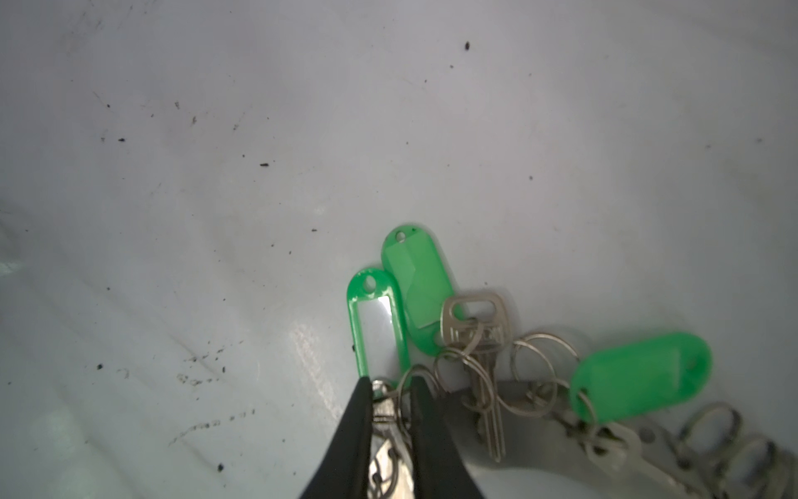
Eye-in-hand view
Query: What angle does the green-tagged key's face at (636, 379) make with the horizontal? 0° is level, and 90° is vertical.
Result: 10 deg.
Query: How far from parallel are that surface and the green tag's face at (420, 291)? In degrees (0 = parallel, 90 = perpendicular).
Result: 10 deg.
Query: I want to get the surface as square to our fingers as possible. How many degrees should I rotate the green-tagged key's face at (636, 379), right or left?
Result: Turn it right by 2 deg.
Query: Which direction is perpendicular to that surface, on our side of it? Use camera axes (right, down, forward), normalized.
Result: x=0.01, y=-0.01, z=-1.00
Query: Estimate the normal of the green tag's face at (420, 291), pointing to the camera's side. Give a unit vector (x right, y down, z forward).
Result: x=-0.15, y=-0.04, z=-0.99
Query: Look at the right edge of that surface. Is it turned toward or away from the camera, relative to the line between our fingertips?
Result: Toward the camera.
